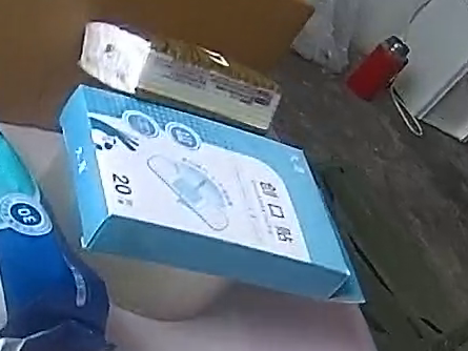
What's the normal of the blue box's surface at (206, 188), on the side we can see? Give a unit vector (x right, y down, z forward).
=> x=0.54, y=-0.65, z=-0.54
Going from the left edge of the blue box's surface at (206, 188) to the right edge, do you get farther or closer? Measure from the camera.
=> Farther
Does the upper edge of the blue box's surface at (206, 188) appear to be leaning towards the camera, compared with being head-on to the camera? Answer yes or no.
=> No
